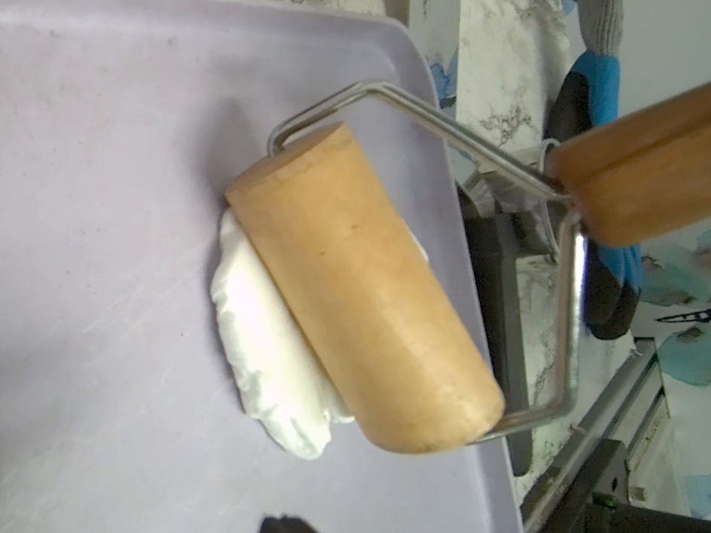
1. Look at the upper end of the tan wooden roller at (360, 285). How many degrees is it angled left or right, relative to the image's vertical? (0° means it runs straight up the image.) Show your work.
Ends: upper (286, 145); lower (446, 449)
Result: 28 degrees left
